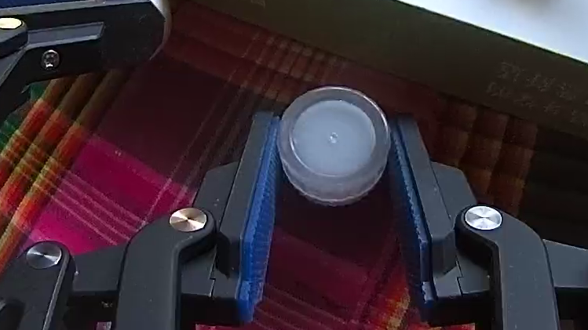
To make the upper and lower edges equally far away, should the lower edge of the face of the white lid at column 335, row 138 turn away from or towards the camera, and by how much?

turn it 20° away from the camera

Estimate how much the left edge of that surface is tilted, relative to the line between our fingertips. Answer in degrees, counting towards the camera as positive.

-7

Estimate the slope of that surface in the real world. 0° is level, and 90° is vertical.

6°

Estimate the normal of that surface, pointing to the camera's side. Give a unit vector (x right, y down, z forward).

(-0.17, -0.29, -0.94)

